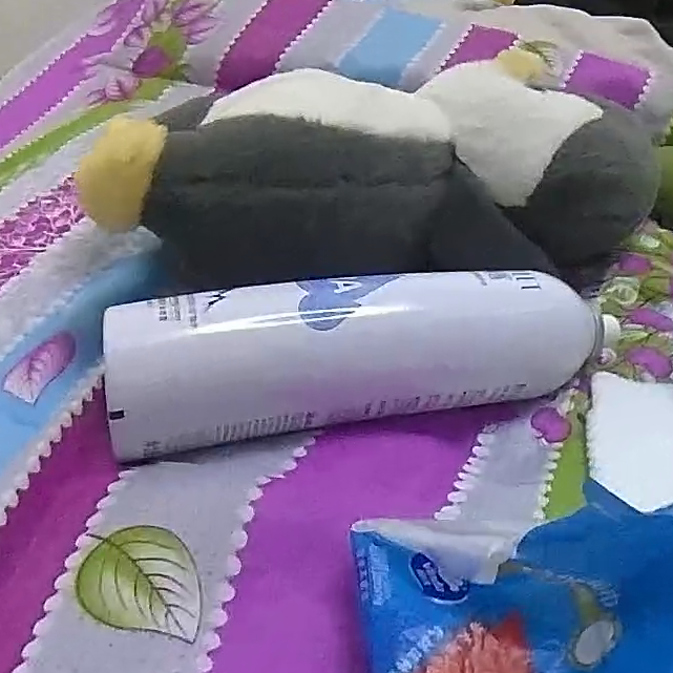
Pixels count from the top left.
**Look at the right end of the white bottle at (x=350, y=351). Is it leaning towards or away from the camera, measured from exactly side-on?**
away

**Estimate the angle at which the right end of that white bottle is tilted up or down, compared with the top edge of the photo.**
up by 7 degrees

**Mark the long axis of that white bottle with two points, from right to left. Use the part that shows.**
(x=604, y=330) and (x=105, y=394)

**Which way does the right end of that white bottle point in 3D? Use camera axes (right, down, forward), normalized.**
[0.97, -0.08, 0.25]

